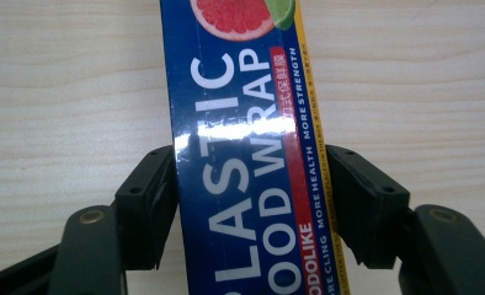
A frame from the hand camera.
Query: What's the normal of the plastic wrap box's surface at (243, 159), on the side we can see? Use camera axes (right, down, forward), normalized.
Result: [0.11, -0.14, -0.98]
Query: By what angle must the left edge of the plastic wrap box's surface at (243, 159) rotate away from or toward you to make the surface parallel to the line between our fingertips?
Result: Turn it away from me by 3 degrees
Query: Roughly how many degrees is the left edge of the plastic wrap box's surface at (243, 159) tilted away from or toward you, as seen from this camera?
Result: Toward me by 7 degrees
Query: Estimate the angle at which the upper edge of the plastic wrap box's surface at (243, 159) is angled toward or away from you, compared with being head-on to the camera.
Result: Away from me by 6 degrees
